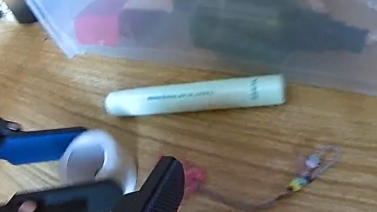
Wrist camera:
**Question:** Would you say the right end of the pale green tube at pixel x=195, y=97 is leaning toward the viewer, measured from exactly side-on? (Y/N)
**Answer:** Y

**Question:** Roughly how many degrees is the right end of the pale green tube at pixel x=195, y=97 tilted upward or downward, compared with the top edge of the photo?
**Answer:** 6 deg upward

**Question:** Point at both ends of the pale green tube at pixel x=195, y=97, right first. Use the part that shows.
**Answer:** x=287, y=87 and x=104, y=107

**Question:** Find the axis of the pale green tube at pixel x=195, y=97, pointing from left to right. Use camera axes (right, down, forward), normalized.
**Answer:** (0.92, -0.09, -0.38)

